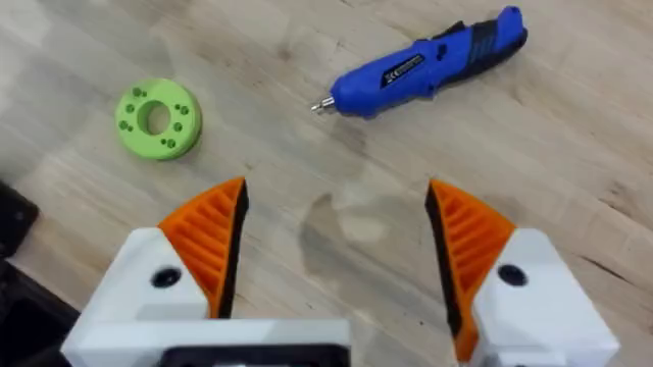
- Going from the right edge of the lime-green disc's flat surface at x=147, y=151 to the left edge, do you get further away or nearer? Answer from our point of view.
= further away
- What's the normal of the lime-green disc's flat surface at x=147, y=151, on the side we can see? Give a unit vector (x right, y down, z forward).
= [-0.08, -0.01, -1.00]
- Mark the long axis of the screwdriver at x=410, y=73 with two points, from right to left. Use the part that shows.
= x=526, y=27 and x=312, y=111
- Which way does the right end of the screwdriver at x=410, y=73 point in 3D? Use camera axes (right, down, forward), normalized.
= [0.93, -0.36, -0.05]
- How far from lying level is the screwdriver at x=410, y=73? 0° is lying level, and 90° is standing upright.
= 1 degree
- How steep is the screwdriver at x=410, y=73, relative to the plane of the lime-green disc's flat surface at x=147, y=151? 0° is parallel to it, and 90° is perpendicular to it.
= 1 degree
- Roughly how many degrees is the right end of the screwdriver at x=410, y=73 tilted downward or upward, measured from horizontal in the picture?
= 21 degrees up
